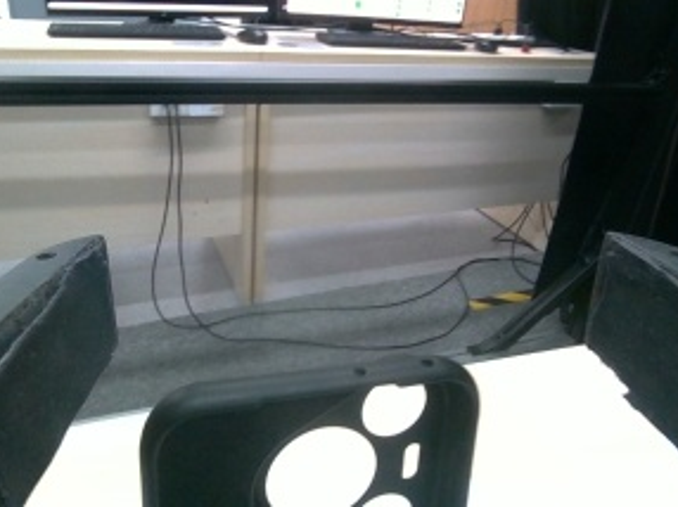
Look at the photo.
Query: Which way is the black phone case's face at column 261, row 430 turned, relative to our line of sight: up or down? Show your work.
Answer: Normal (right, down, forward): [0.39, 0.33, -0.86]
Result: Down
